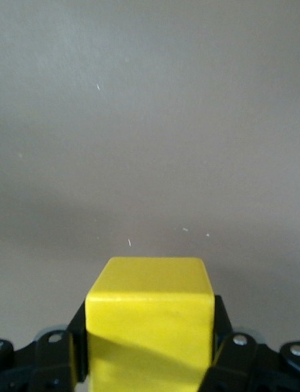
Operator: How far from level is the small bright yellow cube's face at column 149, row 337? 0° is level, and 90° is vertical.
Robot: 4 deg
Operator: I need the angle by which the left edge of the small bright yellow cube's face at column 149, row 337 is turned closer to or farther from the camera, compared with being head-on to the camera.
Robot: 5 deg farther
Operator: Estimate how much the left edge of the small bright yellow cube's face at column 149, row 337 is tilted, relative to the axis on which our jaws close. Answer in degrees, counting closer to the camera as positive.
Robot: 0
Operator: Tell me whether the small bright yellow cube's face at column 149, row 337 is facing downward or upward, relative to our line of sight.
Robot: Down
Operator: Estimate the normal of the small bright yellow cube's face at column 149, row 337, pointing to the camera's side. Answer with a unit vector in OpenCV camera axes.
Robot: x=-0.08, y=0.08, z=-0.99
